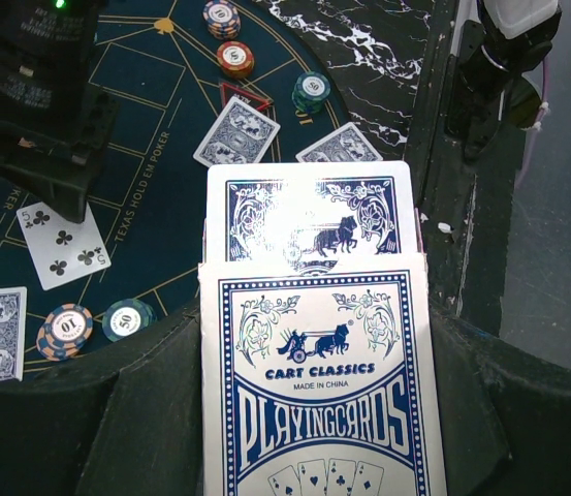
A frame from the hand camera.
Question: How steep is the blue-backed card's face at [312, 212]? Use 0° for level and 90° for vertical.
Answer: 9 degrees.

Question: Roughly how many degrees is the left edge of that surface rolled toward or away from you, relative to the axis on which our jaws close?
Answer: Toward by 2 degrees.

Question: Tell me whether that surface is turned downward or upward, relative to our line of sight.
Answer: Up.

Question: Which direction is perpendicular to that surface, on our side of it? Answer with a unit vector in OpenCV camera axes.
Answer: x=-0.04, y=-0.28, z=-0.96

